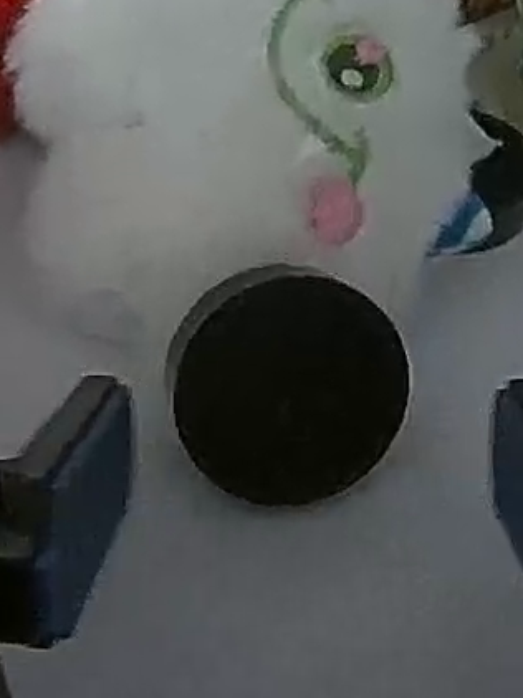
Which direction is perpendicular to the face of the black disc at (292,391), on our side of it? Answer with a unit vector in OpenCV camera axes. (0.21, 0.28, -0.94)
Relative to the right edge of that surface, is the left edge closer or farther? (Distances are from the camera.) Closer.
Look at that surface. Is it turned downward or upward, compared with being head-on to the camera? Down.
